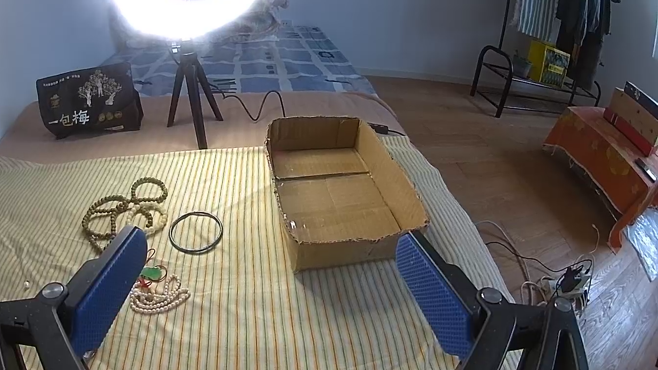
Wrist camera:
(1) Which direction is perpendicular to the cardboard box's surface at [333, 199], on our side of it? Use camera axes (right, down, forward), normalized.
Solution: (0.12, -0.75, -0.65)
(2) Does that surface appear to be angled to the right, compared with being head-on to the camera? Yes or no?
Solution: Yes
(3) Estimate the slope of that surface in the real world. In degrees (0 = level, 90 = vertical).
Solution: 2 degrees
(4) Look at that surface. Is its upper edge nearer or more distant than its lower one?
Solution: More distant
